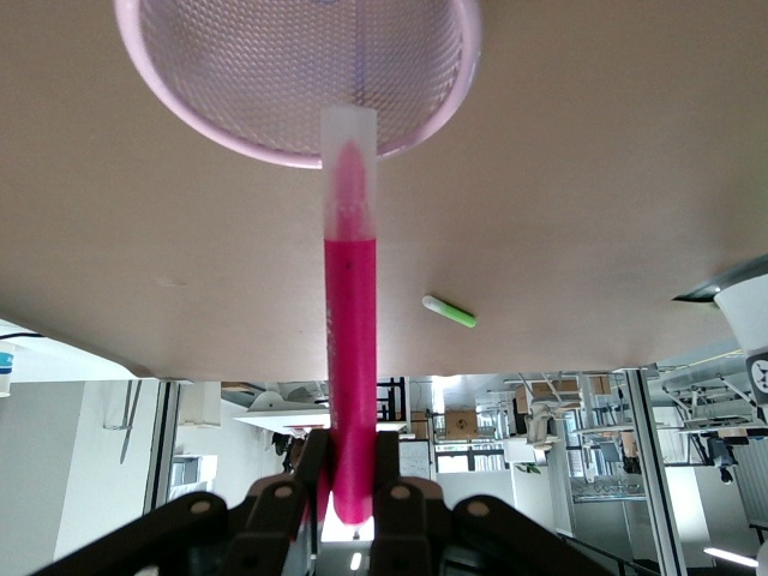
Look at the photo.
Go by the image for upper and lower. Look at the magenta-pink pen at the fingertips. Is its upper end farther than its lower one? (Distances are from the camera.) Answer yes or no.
no
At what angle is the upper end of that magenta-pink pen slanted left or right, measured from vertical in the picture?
left by 1°
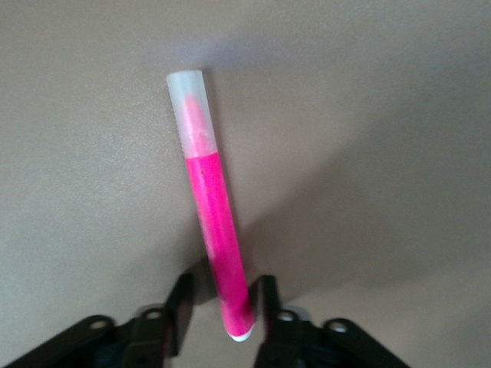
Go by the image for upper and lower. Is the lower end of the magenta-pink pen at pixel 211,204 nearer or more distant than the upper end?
more distant
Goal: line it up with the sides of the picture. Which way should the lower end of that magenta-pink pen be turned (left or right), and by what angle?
turn it left by 13°
